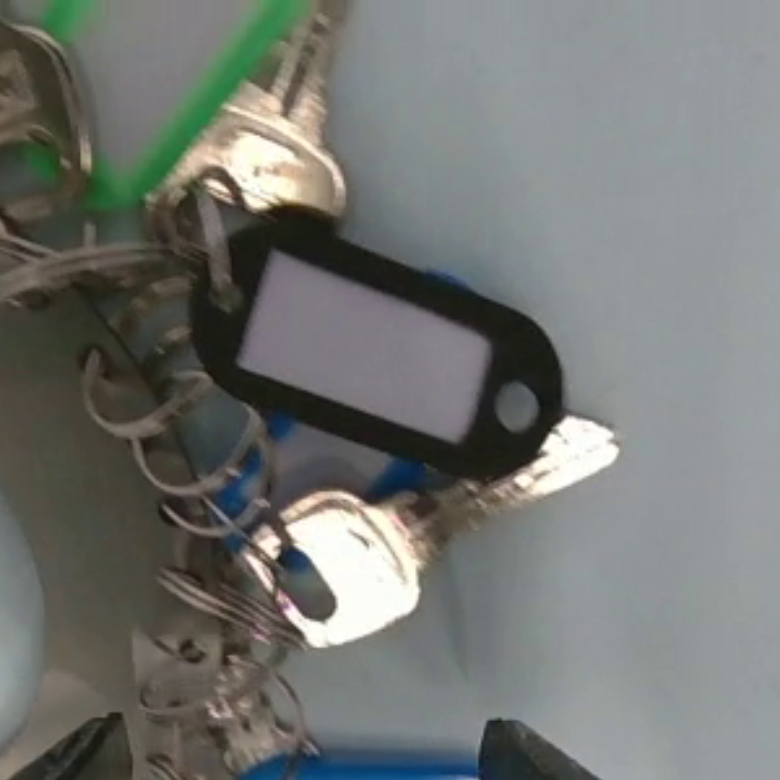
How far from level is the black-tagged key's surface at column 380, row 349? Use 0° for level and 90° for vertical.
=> 5°
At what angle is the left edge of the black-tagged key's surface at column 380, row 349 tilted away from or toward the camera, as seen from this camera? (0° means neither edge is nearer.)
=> 2° toward
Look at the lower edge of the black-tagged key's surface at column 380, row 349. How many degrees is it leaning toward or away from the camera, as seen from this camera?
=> 8° away
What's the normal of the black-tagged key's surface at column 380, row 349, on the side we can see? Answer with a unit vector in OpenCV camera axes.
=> x=0.04, y=0.18, z=-0.98
